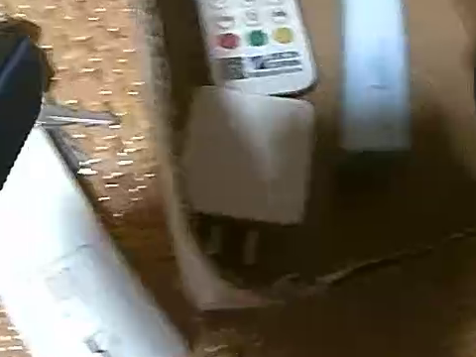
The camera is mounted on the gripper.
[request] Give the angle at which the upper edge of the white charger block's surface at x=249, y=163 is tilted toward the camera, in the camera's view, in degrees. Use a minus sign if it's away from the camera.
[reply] -17
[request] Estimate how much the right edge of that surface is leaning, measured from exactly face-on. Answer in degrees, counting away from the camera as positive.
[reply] 6
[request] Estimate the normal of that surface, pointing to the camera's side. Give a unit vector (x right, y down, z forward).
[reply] [0.08, -0.27, -0.96]
